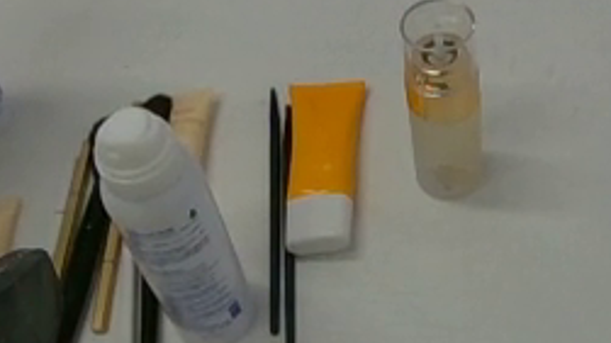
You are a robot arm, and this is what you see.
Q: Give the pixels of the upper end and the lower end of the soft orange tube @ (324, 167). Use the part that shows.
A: (328, 79) and (320, 255)
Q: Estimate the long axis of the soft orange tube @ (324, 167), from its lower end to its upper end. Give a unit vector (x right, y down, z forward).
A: (0.05, -0.76, 0.65)
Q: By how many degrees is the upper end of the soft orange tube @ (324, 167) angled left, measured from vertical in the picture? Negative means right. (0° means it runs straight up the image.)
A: -3
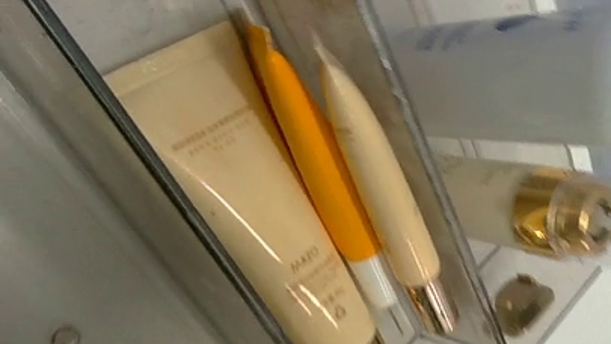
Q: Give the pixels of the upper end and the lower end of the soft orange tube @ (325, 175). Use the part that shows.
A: (253, 22) and (388, 307)
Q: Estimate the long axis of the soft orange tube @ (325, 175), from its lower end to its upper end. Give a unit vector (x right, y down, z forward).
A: (-0.40, -0.85, -0.34)
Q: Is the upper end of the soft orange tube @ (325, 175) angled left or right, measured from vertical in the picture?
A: Left.
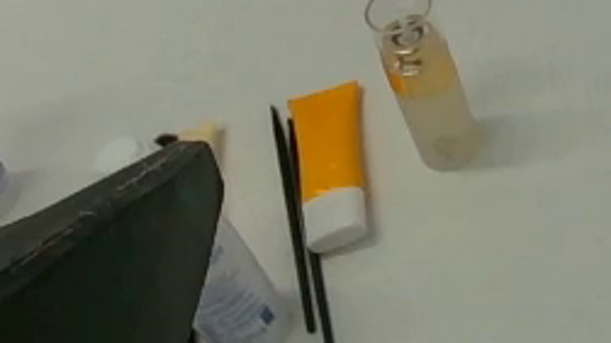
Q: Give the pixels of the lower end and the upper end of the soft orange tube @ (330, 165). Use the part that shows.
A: (337, 250) and (323, 83)
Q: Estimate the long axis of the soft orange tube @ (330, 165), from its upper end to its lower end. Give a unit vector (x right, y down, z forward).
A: (0.05, 0.73, -0.68)
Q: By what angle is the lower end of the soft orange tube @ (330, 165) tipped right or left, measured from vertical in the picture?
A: 5° right.
